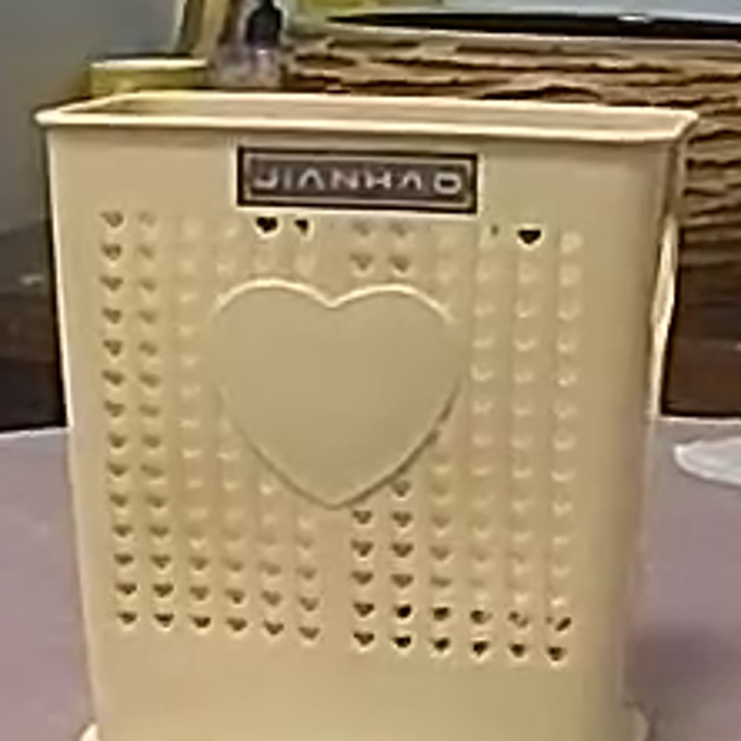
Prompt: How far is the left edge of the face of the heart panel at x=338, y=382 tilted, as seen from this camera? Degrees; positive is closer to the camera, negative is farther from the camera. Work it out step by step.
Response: Normal (right, down, forward): x=-0.21, y=0.24, z=-0.95
Result: -13

